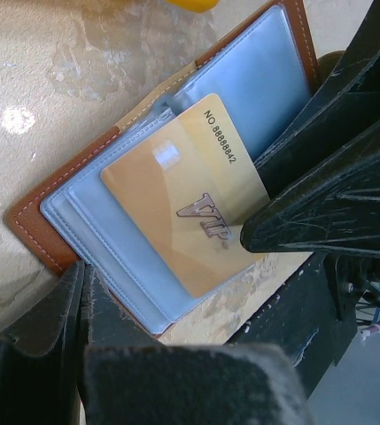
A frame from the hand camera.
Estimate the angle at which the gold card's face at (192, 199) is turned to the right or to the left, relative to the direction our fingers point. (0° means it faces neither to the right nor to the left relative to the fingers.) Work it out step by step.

Normal (right, down, forward): (0.35, 0.37, -0.86)
Fingers: (-0.17, -0.74, 0.65)
Result: 8° right

